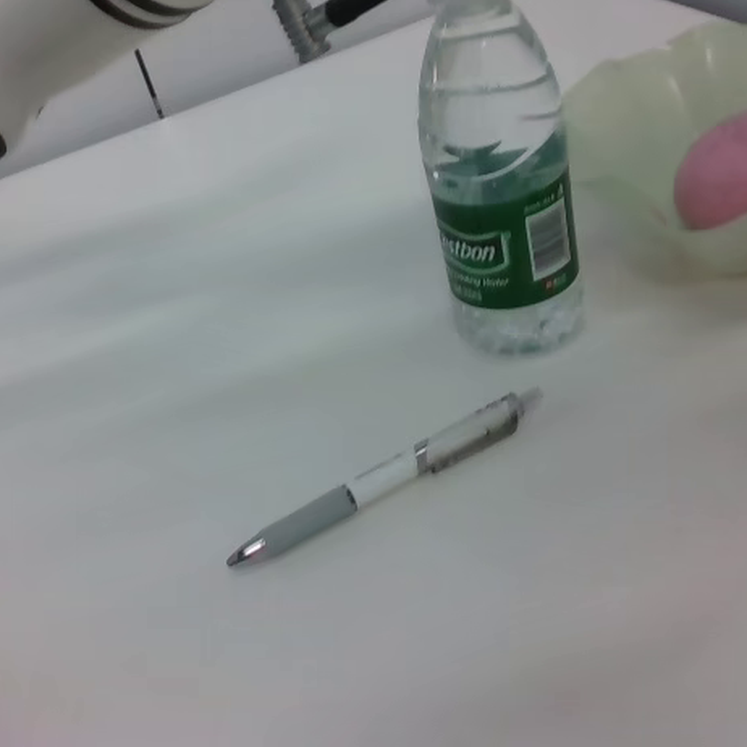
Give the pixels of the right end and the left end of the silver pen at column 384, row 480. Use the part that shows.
column 543, row 396 and column 227, row 564

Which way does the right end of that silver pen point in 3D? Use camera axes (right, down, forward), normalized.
[0.86, -0.44, 0.25]

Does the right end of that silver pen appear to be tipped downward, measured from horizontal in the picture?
no

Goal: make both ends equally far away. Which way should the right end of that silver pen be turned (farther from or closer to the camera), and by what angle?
turn it 13 degrees closer to the camera

